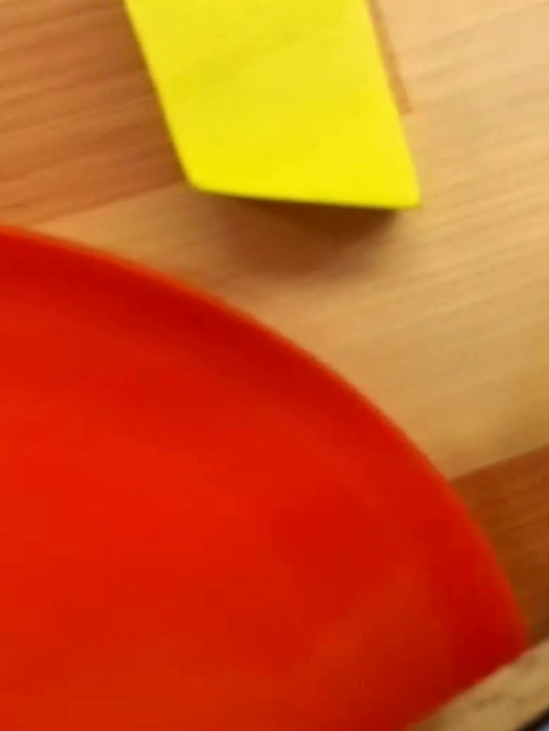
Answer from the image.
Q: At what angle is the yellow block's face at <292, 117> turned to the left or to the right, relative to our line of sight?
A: 7 deg left
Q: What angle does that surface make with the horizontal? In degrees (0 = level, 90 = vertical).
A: 5 deg
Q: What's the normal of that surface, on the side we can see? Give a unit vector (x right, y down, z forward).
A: (-0.14, 0.07, -0.99)
